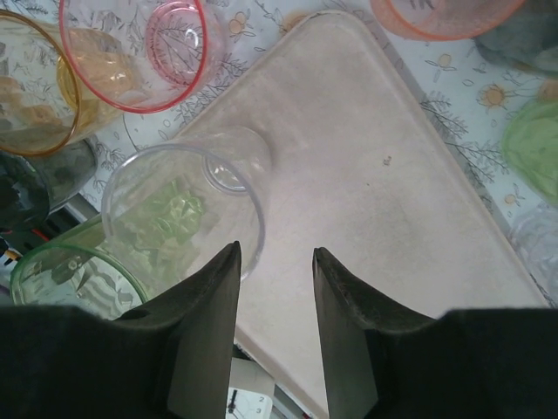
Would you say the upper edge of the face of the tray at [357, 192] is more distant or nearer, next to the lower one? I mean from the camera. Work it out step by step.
Normal (right, down, forward): (-0.09, 0.37, -0.92)
Result: Nearer.
